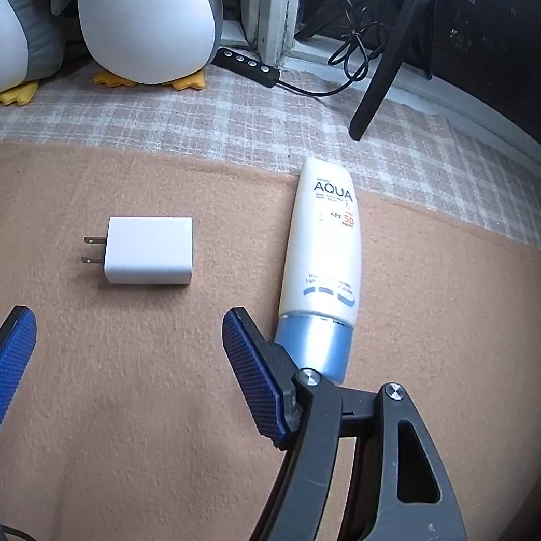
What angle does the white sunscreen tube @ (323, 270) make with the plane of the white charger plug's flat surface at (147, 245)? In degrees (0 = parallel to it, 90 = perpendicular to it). 5 deg
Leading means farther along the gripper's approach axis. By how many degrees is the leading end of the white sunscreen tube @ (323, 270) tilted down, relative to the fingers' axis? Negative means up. -45
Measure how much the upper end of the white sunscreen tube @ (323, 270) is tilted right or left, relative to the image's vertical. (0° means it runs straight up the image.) right by 4 deg
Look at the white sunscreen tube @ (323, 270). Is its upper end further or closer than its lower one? further
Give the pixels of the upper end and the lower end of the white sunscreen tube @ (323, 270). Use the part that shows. (322, 157) and (308, 381)
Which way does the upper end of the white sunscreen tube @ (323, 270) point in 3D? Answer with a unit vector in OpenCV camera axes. x=0.13, y=-0.87, z=0.47
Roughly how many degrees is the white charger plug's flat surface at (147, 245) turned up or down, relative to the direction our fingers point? up by 44 deg
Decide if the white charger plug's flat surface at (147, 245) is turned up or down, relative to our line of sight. up
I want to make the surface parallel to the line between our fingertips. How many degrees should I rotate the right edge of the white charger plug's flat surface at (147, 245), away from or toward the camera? turn it away from the camera by 8 deg
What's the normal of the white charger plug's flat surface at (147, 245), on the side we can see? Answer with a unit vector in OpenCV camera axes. x=0.26, y=-0.35, z=-0.90
